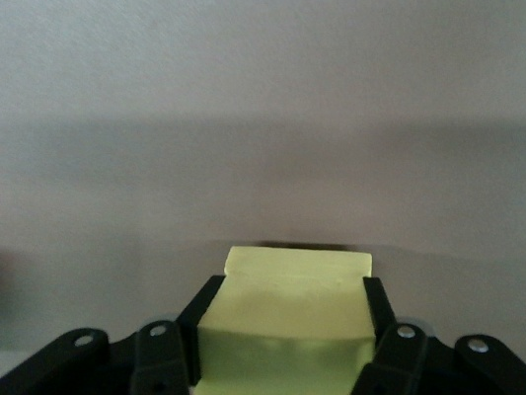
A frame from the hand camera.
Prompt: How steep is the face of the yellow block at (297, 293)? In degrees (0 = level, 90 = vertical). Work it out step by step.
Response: Normal (right, down, forward): (0.00, -0.93, -0.38)
Up: (-0.17, 0.31, -0.94)
Result: 86 deg

